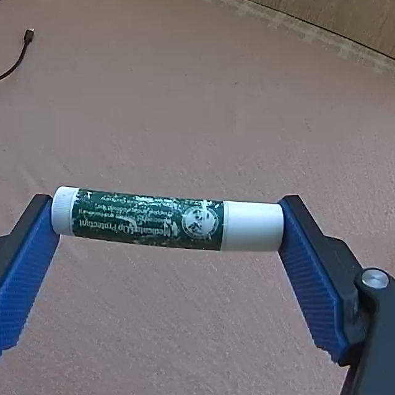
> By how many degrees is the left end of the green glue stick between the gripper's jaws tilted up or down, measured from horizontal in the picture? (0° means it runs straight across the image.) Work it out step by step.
Ends: left (x=51, y=207); right (x=282, y=231)
Result: up by 6°
